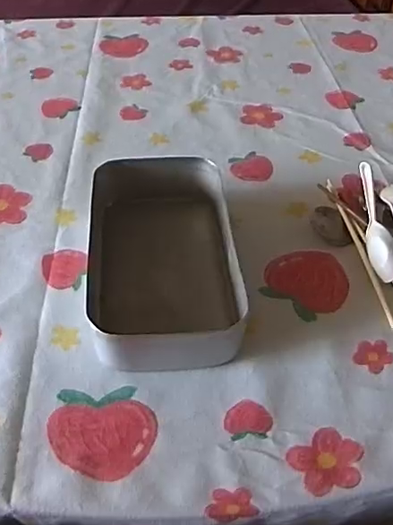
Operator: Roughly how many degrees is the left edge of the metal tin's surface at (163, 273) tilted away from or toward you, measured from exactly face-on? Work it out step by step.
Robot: Normal (right, down, forward): (0.04, -0.65, -0.76)
Result: 0 degrees
